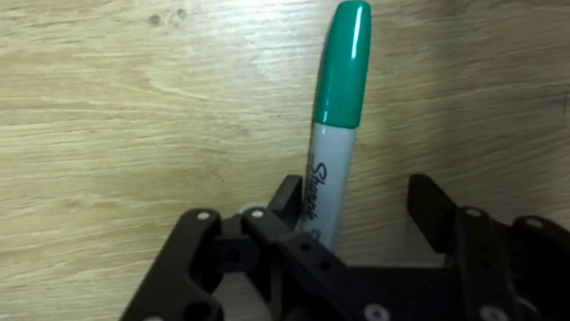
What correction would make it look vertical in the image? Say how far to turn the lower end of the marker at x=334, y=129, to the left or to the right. turn it 9 degrees right
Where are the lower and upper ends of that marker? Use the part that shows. x=316, y=246 and x=355, y=0
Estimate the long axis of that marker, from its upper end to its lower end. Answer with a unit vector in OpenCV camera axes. (-0.13, 0.97, 0.19)
